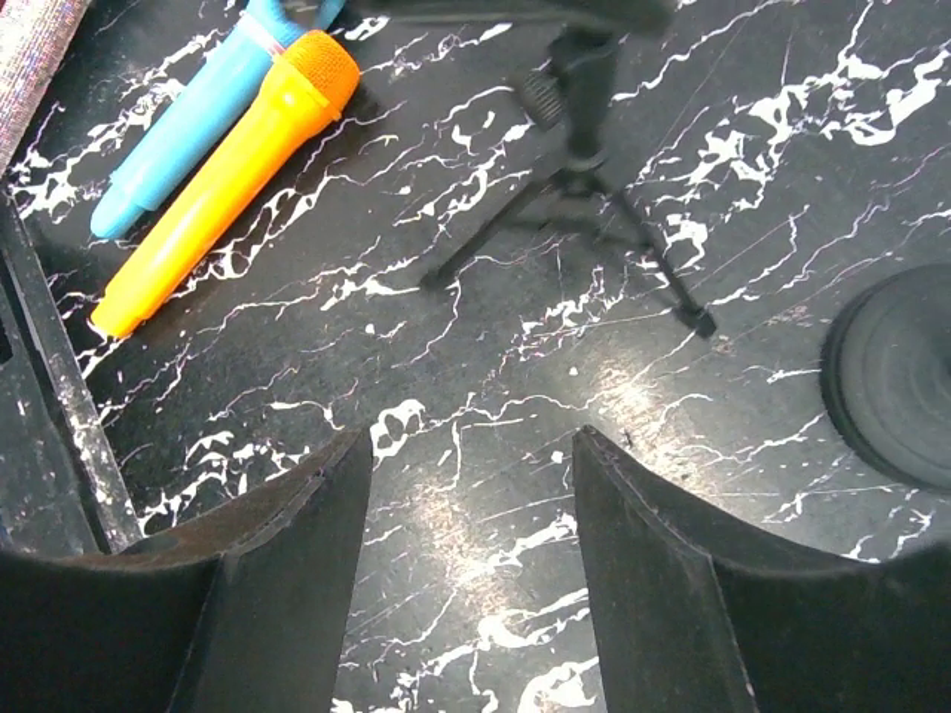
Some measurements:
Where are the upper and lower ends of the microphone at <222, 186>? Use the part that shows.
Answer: <341, 46> and <103, 331>
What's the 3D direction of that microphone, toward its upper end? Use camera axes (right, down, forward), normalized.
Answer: (0.69, -0.71, -0.13)
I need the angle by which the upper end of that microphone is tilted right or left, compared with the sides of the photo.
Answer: Right by 40°
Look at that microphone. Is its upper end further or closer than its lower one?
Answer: Closer
